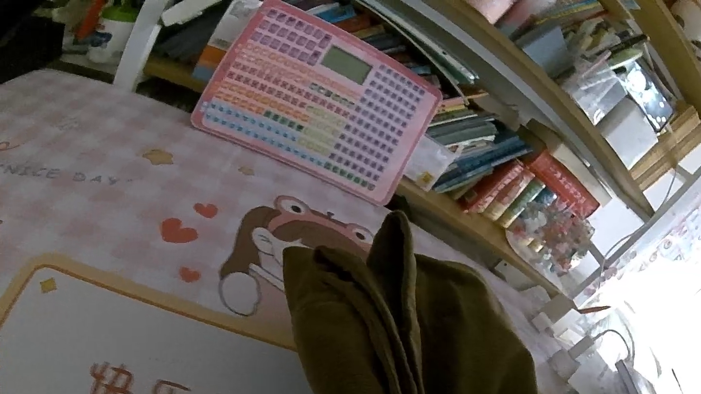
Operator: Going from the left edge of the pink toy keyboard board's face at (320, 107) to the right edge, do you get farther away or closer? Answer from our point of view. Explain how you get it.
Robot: Normal (right, down, forward): (0.32, 0.09, -0.94)
Result: Farther away.
